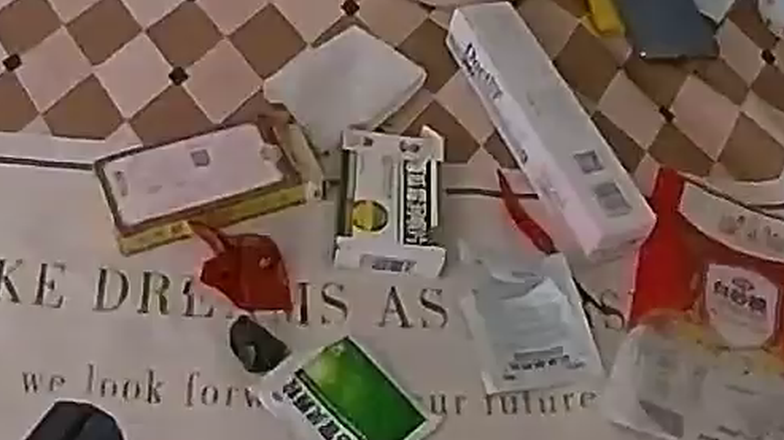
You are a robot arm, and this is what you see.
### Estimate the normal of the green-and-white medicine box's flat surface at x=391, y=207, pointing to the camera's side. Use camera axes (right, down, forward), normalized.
(0.19, -0.53, -0.82)

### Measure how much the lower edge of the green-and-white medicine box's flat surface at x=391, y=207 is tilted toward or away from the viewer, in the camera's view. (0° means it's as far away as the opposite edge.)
34° toward.

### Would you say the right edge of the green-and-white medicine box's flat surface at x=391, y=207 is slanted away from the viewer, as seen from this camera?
Yep.

